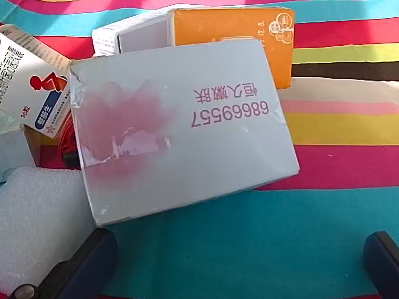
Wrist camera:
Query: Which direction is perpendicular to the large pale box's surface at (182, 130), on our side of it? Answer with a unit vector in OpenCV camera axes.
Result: (0.20, -0.17, -0.96)
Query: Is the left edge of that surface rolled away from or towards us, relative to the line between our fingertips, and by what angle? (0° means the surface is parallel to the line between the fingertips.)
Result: towards by 20 degrees
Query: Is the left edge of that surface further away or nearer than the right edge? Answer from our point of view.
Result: nearer
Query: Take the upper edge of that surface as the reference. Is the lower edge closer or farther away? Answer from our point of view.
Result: closer
